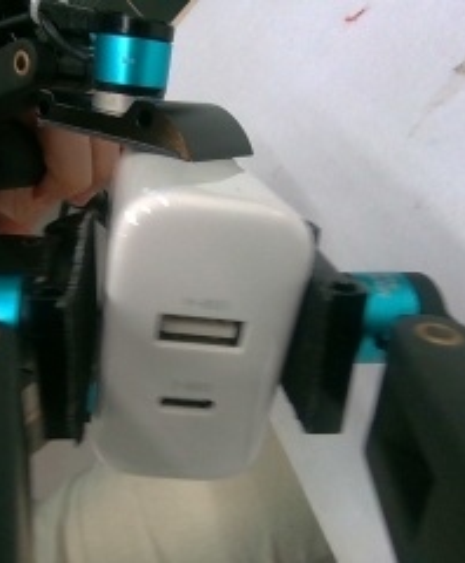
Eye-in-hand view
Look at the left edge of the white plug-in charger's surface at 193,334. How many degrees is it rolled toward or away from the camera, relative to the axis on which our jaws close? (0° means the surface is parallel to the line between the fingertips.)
0°.

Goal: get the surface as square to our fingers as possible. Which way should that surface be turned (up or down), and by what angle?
Turn it up by 6°.

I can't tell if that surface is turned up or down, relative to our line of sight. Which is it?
Down.

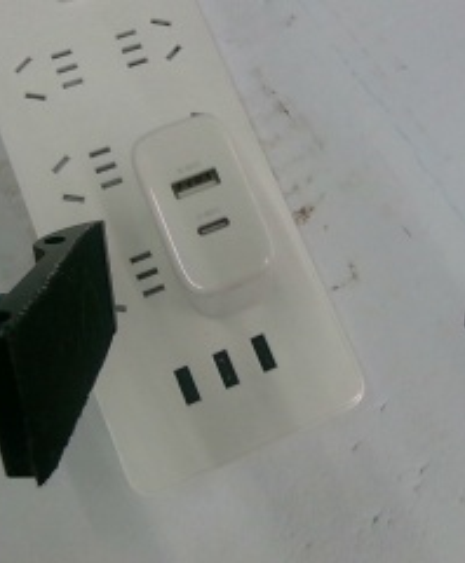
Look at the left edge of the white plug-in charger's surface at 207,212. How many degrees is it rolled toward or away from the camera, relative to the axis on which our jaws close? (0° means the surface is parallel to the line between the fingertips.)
0°.

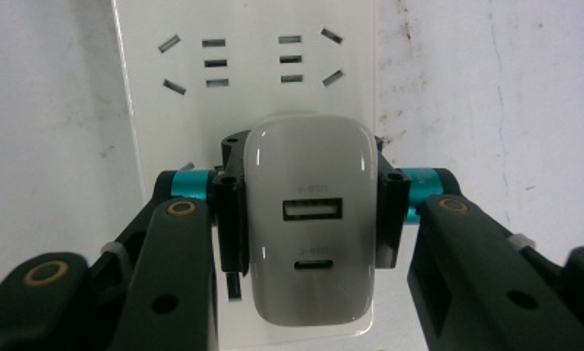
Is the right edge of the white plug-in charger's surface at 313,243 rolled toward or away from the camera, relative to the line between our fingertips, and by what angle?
Toward by 1°.

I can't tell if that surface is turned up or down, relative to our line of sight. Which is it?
Down.

